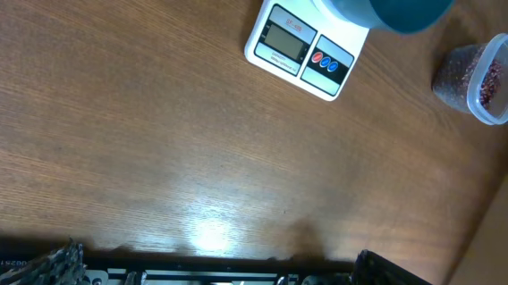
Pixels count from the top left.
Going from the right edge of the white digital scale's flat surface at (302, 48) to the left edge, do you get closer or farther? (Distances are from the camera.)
closer
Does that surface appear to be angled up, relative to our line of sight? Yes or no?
no
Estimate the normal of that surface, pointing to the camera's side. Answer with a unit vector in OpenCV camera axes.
(0.49, 0.36, -0.79)
